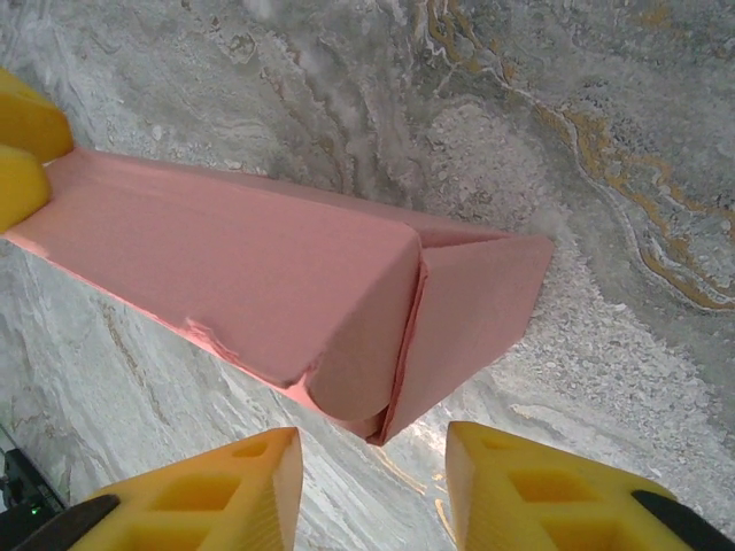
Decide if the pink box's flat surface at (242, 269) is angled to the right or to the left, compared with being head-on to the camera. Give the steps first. Normal (right, down, forward): (-0.25, -0.67, -0.70)
Result: To the left.
